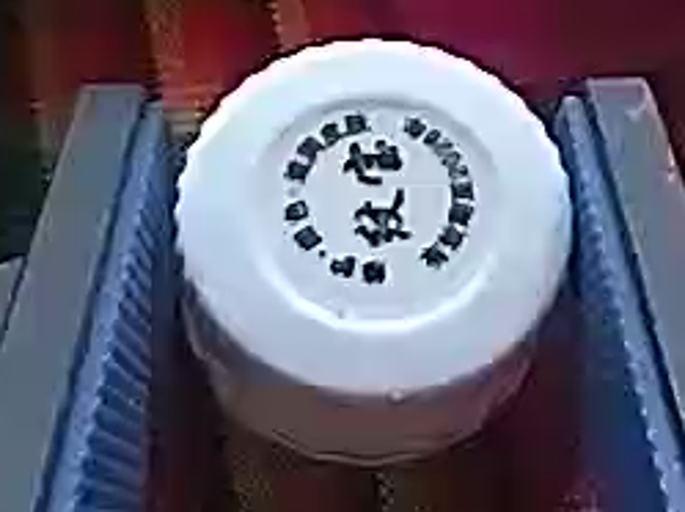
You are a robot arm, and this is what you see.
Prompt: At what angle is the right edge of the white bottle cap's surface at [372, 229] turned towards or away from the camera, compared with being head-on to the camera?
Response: 2° away from the camera

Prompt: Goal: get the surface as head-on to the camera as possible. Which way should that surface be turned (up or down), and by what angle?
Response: Turn it 18° down

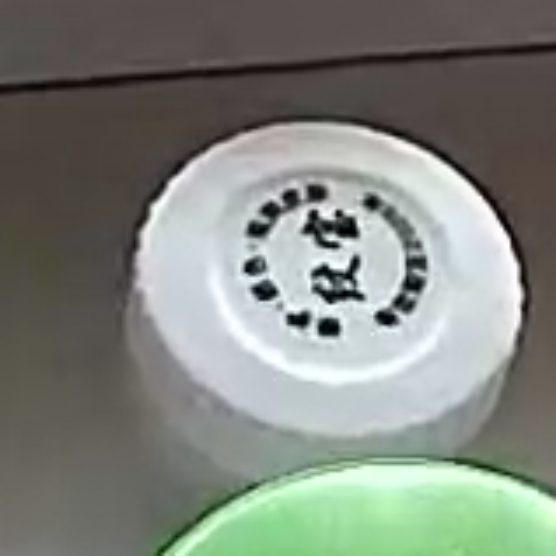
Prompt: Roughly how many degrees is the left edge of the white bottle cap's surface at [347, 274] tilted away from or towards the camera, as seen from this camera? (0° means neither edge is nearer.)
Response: 10° towards the camera

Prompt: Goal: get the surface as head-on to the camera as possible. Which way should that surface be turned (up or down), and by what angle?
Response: Turn it 33° down

